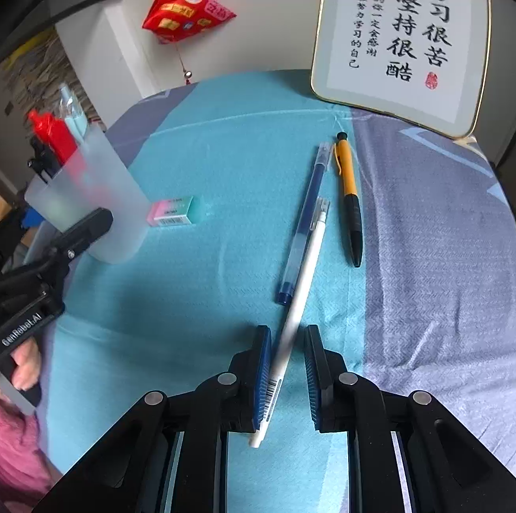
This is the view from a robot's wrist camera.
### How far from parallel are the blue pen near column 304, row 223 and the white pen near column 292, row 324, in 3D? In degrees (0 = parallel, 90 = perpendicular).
3°.

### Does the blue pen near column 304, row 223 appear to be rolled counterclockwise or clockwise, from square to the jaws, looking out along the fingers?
CW.

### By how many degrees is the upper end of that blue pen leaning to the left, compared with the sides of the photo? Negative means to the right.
-15

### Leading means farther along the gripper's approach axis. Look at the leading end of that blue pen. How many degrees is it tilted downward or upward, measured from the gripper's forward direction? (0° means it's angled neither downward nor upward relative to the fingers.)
54° up.

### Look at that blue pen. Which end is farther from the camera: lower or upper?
Upper.

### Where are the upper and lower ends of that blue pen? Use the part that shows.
column 326, row 142 and column 282, row 304

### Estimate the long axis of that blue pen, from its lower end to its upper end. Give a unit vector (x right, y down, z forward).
[0.30, -0.88, 0.37]

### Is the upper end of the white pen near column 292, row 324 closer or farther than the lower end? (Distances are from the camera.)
Farther.

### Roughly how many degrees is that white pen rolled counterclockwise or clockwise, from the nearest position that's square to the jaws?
20° CW.

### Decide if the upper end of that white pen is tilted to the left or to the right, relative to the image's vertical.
Right.

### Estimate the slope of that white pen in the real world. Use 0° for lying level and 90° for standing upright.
0°.

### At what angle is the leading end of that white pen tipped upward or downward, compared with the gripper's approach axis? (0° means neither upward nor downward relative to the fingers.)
51° up.

